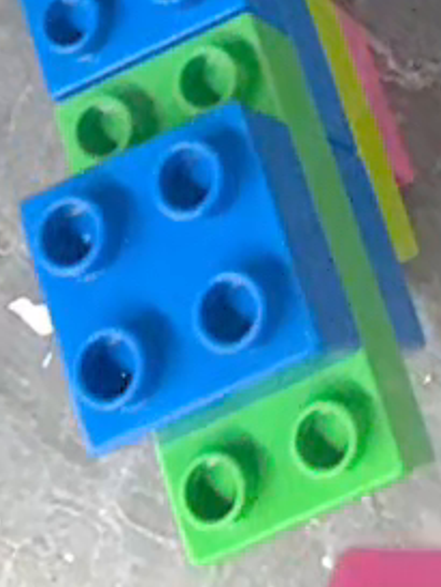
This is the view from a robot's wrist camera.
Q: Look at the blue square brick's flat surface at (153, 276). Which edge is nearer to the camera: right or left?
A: Right.
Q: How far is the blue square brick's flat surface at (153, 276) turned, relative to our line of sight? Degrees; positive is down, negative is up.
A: -4
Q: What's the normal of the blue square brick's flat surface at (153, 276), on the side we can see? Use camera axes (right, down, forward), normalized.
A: [-0.36, -0.06, -0.93]
